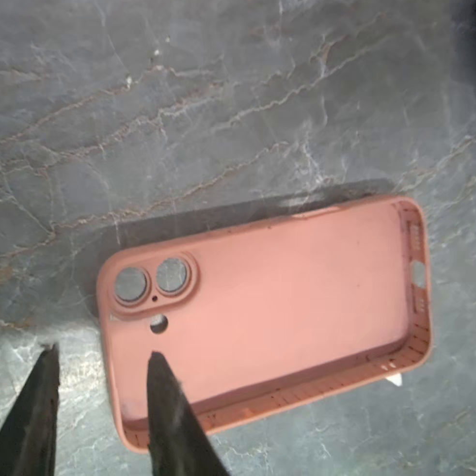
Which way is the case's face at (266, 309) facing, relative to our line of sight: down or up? down
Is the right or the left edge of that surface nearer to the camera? left
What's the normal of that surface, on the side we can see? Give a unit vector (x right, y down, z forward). [0.53, 0.17, -0.83]
